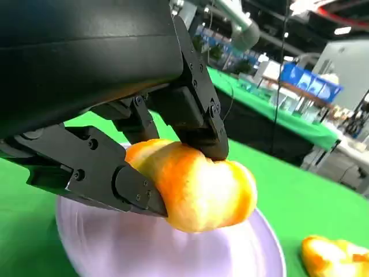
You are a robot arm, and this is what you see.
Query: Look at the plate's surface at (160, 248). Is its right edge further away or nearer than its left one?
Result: further away
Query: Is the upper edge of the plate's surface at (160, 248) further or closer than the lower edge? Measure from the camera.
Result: further
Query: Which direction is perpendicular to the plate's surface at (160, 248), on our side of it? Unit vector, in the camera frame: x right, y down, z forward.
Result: (0.39, -0.85, -0.36)
